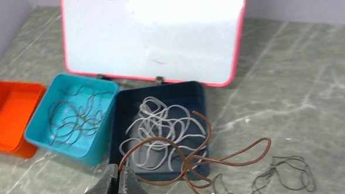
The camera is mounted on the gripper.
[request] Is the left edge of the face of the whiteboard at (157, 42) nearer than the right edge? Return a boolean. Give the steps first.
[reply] Normal (right, down, forward): (-0.33, 0.16, -0.93)
Result: False
